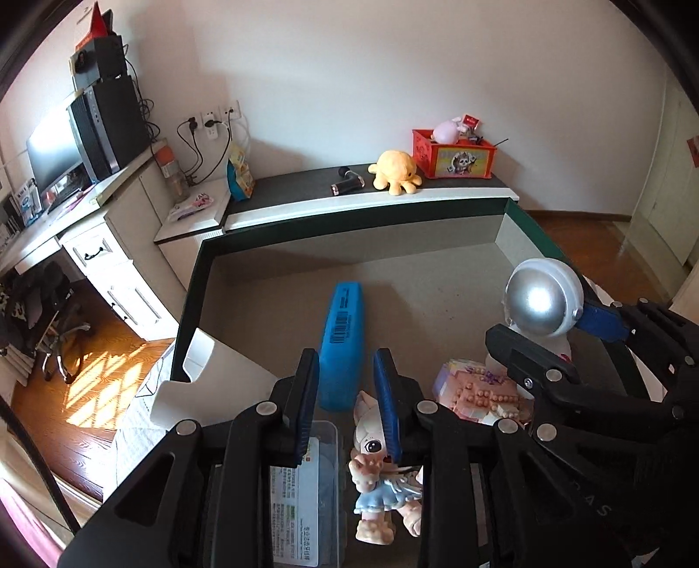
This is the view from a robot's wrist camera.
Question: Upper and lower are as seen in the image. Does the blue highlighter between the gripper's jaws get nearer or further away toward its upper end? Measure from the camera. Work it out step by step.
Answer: Ends: upper (349, 281); lower (335, 411)
Axis, lower to upper (right, down, forward): (0.07, -0.64, 0.76)
Result: Further away

